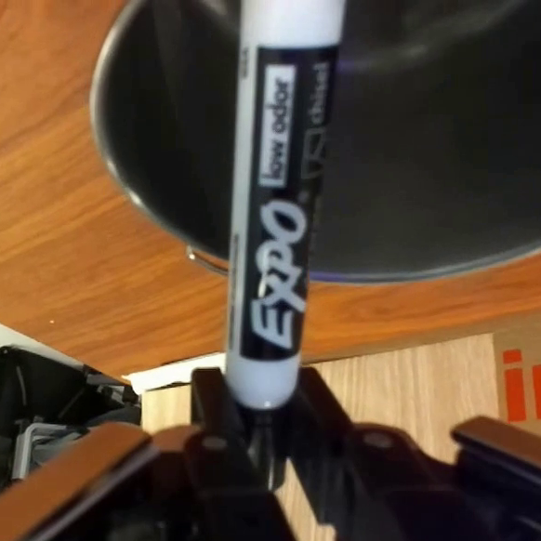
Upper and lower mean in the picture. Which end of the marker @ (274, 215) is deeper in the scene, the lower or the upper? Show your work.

Ends: lower (258, 409); upper (291, 0)
Axis, upper to lower (right, down, forward): (-0.06, 0.88, 0.47)
Result: the lower end

